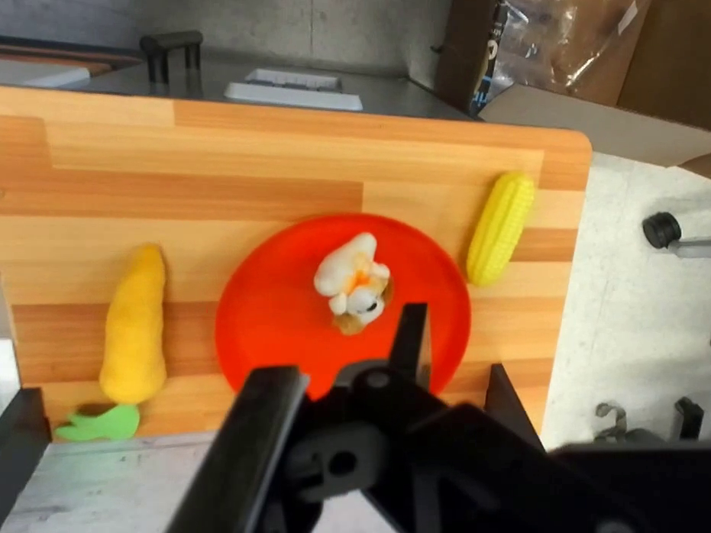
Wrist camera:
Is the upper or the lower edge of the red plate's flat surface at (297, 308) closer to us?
The upper edge
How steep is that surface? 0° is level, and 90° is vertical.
1°
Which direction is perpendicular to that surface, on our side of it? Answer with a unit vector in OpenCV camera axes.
(0.05, 0.38, -0.92)
